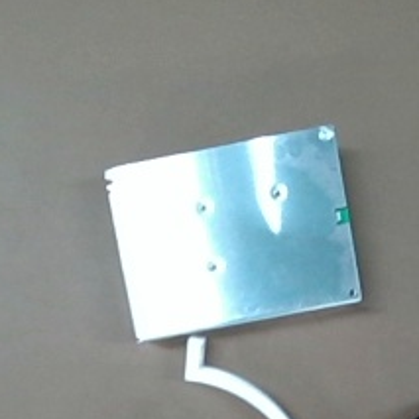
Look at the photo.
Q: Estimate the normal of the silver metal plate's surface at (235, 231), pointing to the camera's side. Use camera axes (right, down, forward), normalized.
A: [-0.08, -0.16, -0.98]
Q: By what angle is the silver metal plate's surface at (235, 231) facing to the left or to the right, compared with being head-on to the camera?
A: To the left by 3°
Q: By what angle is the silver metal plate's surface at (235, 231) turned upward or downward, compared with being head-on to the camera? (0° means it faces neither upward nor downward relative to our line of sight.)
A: Upward by 8°
